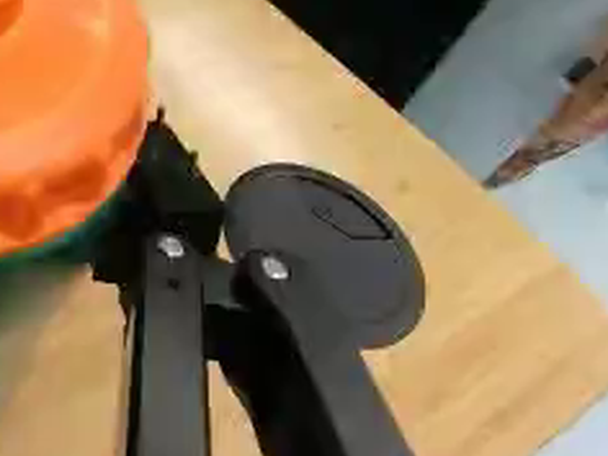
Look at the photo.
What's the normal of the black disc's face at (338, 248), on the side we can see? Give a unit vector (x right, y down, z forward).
[0.40, -0.51, -0.76]
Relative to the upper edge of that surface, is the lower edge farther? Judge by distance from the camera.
no
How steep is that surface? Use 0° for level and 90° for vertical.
0°
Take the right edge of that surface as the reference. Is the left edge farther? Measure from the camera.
no
